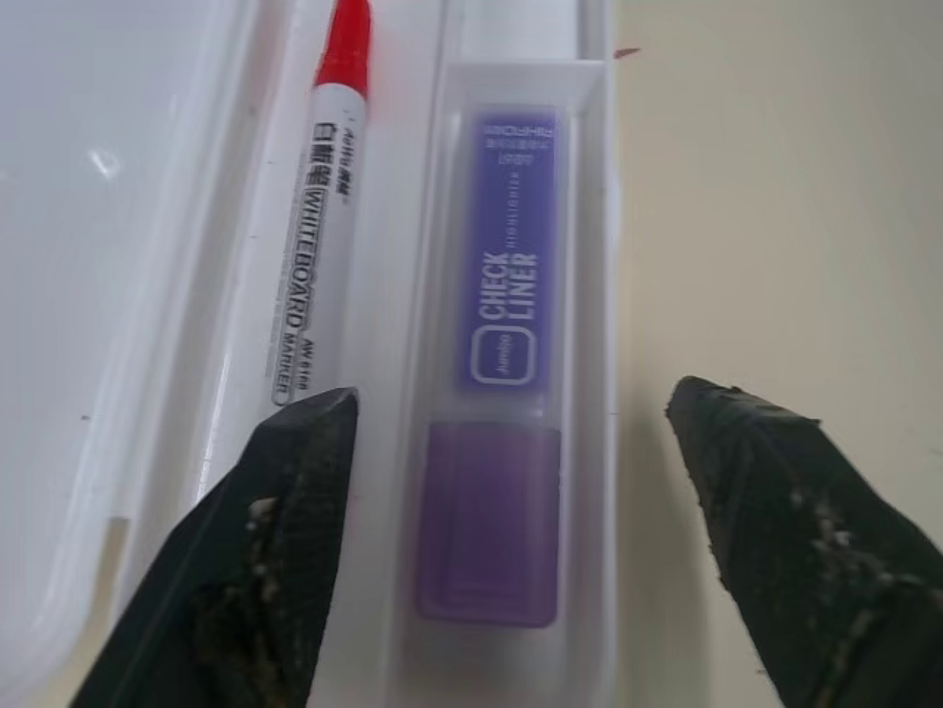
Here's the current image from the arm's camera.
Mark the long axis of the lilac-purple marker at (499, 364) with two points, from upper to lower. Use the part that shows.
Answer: (514, 108) and (484, 623)
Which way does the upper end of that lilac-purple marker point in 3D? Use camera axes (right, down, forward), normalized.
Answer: (0.07, -0.96, 0.27)
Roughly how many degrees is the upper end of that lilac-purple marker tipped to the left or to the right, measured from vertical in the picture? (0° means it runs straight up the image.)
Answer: Right by 3°.
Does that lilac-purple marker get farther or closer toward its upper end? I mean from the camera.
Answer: Farther.
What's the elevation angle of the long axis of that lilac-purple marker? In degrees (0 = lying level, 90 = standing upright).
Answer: 1°.
